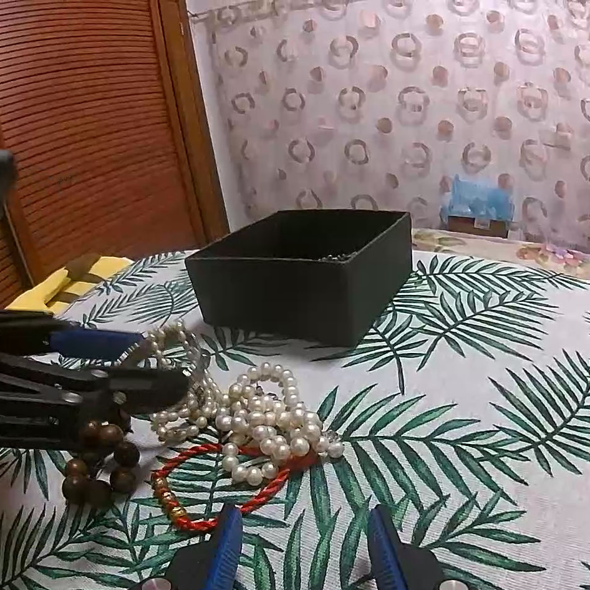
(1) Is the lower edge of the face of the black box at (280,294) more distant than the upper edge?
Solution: Yes
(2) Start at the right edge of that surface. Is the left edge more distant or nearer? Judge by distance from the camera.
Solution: More distant
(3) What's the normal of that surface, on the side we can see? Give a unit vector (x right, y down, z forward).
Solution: x=-0.50, y=0.45, z=-0.74
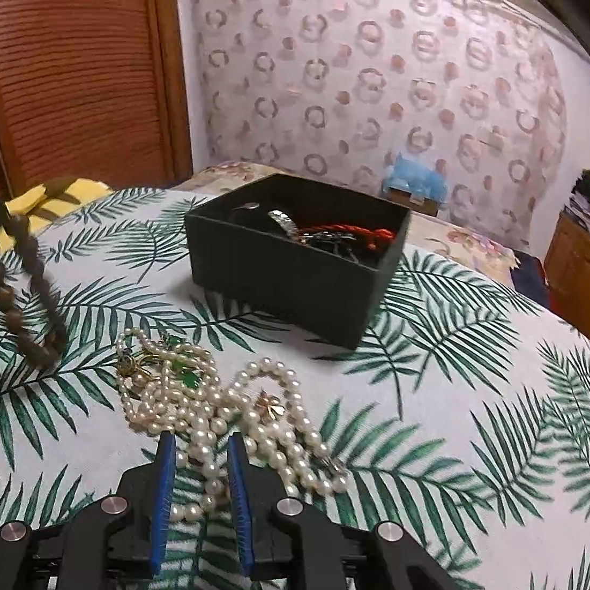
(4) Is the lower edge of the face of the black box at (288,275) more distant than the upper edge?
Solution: Yes
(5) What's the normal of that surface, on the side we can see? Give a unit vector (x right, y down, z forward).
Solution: x=-0.46, y=0.50, z=-0.74
